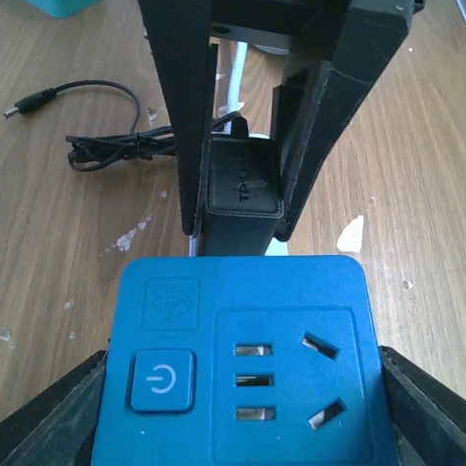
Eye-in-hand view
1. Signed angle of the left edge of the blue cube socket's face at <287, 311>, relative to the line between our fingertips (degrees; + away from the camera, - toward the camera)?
-1
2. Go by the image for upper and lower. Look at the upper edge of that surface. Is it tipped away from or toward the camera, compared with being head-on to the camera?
away
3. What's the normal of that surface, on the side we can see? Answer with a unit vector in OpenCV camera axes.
x=-0.02, y=-0.49, z=-0.87
